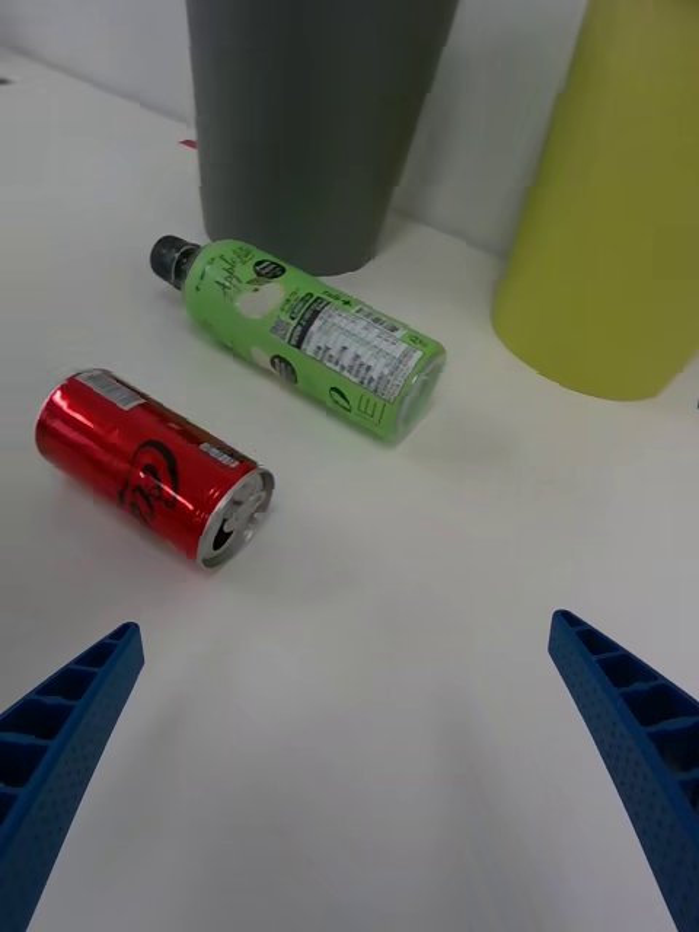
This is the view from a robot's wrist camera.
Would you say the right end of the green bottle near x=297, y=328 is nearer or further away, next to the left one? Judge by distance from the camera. Nearer.
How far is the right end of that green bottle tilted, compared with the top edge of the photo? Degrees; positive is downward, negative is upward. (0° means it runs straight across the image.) 30
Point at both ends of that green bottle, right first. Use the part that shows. x=428, y=403 and x=154, y=246
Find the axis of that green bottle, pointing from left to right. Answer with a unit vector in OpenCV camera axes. x=0.81, y=0.52, z=-0.27
